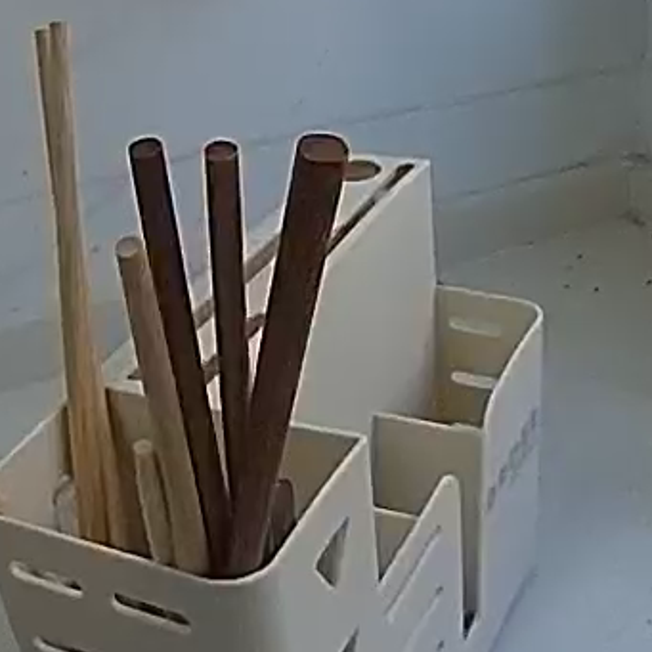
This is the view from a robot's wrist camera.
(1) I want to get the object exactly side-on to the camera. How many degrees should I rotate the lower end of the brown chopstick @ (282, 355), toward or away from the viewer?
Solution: Turn it toward the viewer by 45°
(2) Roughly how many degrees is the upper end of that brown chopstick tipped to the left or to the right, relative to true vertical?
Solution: Right by 13°
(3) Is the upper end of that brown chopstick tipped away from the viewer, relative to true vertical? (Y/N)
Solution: N
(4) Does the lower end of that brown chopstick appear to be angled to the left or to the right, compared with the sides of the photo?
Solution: Left
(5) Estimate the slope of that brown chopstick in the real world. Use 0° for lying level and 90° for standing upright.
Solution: 72°
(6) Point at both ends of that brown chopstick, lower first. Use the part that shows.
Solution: (240, 577) and (325, 133)
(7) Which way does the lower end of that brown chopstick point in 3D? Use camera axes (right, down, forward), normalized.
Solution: x=-0.16, y=0.73, z=0.66
